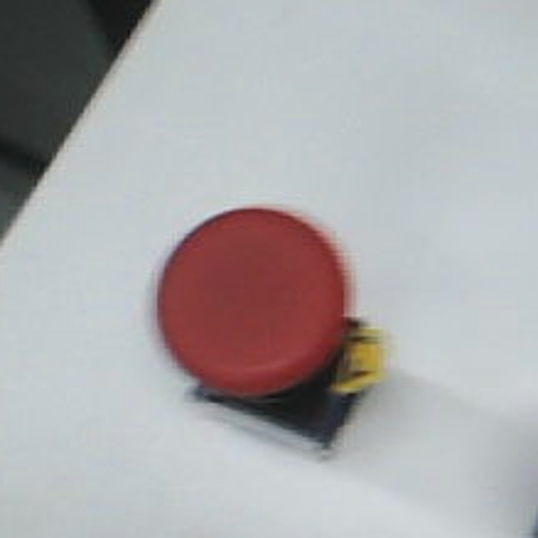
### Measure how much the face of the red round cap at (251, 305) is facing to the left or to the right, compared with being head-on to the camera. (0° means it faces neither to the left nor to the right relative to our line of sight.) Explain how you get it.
Normal (right, down, forward): (-0.12, -0.35, -0.93)
Result: 8 degrees to the left

